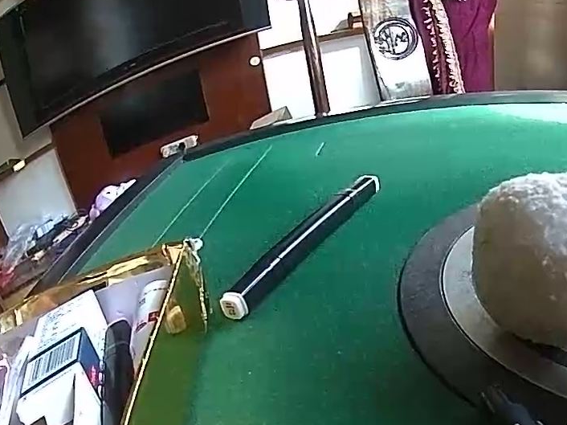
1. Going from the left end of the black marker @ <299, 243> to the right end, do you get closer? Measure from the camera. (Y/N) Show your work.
Ends: right <378, 178>; left <225, 315>
Axis, left to right (right, down, forward): x=0.57, y=-0.43, z=0.70
Result: N
